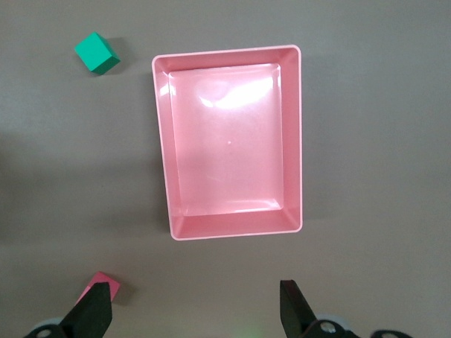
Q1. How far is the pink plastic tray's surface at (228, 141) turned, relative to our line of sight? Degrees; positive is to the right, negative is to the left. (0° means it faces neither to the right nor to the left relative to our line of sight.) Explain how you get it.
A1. Normal (right, down, forward): x=0.02, y=0.20, z=-0.98
Result: 2

